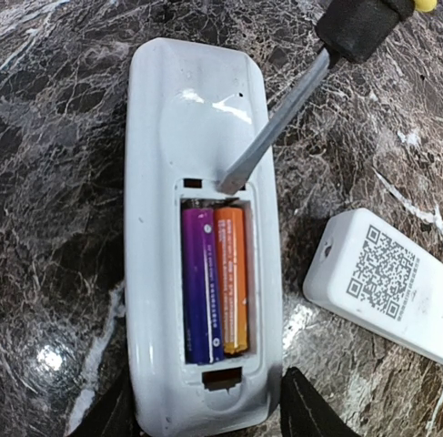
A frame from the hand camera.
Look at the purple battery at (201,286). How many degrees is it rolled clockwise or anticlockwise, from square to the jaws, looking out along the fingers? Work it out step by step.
Ends: upper (197,208); lower (205,363)
Axis, lower to upper (right, down, forward): [-0.06, -0.99, 0.15]
Fingers: [-0.05, -0.40, 0.91]
Result: 2 deg anticlockwise

